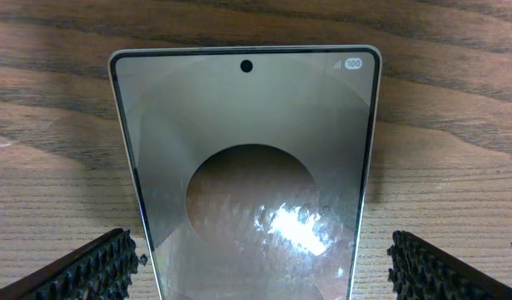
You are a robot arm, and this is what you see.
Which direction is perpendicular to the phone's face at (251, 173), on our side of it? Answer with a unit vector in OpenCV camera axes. [0.02, 0.33, -0.94]
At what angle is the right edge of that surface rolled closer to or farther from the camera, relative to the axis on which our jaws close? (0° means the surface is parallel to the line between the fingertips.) farther by 4°
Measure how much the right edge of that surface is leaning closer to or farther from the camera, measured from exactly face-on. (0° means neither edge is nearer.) farther by 1°
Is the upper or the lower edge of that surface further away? lower
